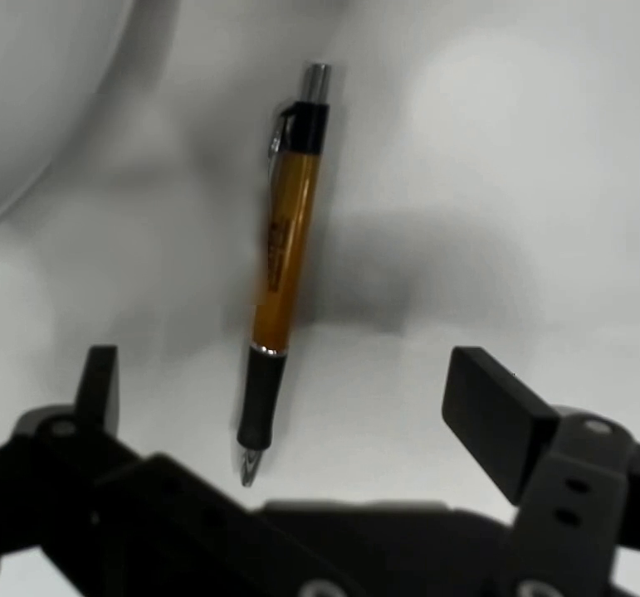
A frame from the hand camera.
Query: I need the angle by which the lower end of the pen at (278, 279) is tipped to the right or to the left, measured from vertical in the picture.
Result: left by 9 degrees
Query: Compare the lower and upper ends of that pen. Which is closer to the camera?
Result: upper
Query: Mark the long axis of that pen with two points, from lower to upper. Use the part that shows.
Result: (247, 486) and (311, 63)
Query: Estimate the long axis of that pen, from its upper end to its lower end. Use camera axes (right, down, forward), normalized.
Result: x=-0.16, y=0.94, z=0.30
